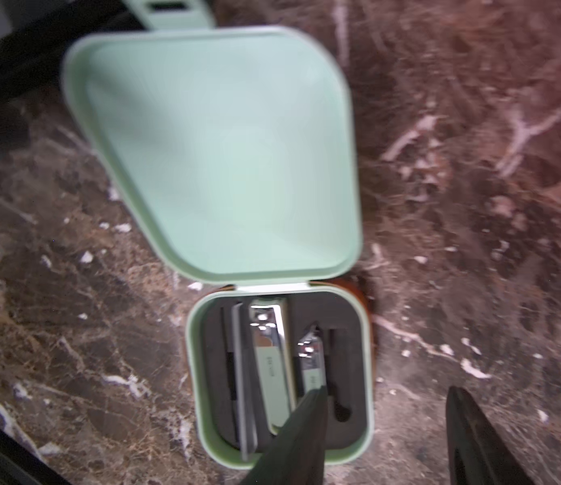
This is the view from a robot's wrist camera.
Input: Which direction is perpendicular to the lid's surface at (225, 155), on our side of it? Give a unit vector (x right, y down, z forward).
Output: [-0.25, 0.59, -0.76]
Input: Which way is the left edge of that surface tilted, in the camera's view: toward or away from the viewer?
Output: Away.
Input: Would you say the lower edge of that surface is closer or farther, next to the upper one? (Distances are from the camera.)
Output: Farther.
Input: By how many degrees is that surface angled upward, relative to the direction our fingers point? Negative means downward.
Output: -11
